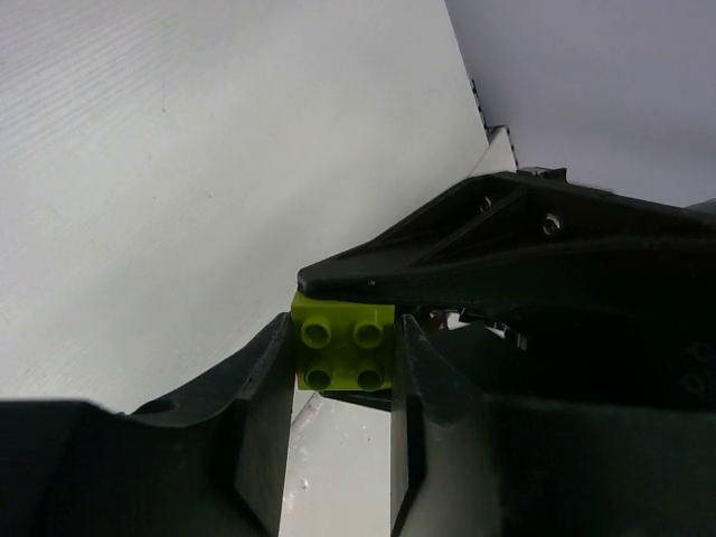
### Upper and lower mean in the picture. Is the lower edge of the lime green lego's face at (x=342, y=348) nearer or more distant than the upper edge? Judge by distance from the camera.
More distant

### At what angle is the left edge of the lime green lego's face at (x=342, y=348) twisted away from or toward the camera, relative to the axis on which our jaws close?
Away by 4 degrees

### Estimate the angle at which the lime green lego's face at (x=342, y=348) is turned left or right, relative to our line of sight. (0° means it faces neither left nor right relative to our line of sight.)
Left by 6 degrees

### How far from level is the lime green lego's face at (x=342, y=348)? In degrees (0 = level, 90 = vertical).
50 degrees

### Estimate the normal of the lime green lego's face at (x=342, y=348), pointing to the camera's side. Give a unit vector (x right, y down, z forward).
[-0.07, 0.20, -0.98]

